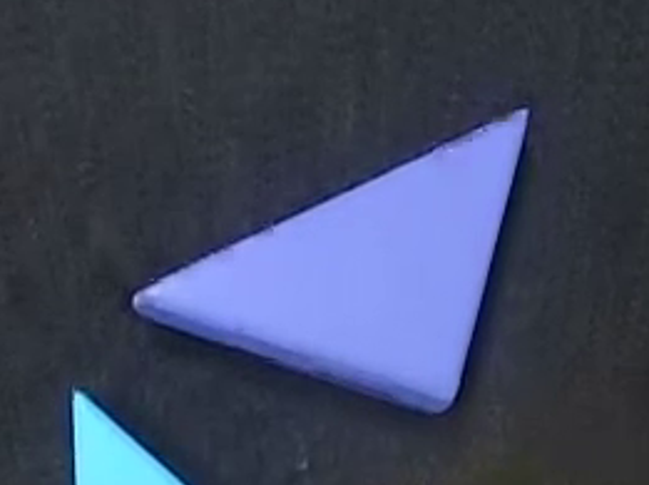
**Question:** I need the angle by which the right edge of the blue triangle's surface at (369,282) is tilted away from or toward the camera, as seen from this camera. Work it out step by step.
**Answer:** Normal (right, down, forward): x=0.13, y=-0.36, z=-0.92
Result: 10° away from the camera

